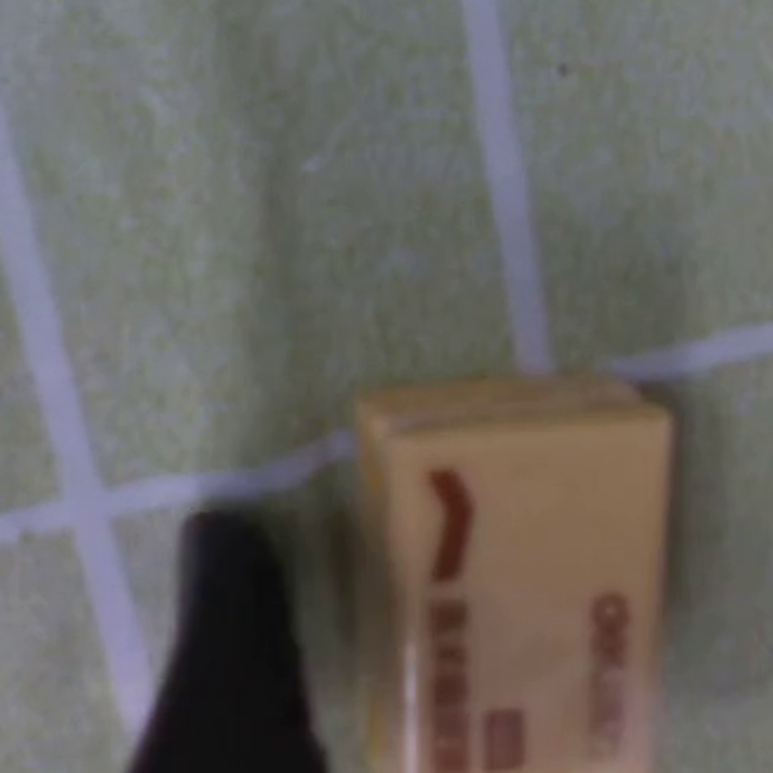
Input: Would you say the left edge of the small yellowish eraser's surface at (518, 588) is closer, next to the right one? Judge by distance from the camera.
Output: yep
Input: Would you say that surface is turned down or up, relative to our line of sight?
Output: down
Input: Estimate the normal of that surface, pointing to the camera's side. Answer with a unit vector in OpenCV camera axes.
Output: x=0.26, y=0.32, z=-0.91
